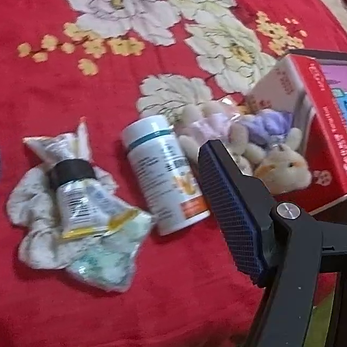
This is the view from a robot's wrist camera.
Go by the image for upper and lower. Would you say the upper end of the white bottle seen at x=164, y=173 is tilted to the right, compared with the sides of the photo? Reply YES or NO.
NO
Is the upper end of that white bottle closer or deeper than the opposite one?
deeper
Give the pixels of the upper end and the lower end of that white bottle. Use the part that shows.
x=141, y=118 and x=186, y=228
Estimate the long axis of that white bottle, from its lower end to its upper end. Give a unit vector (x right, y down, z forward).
[-0.39, -0.91, 0.14]
